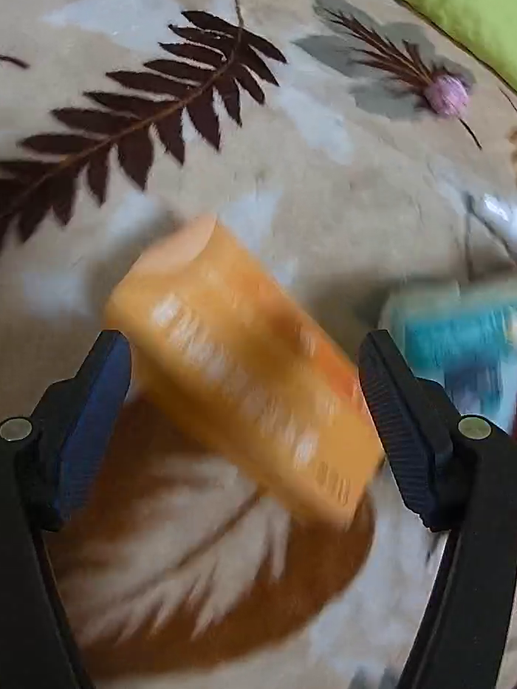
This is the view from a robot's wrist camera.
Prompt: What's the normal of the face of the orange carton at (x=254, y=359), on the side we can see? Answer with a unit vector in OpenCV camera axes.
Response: [0.44, -0.22, -0.87]

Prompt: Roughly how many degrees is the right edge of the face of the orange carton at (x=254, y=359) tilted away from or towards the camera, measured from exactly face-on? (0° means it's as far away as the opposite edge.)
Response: away by 26°

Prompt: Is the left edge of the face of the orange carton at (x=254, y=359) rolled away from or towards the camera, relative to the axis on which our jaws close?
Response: towards

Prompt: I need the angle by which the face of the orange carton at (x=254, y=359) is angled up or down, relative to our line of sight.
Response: up by 12°

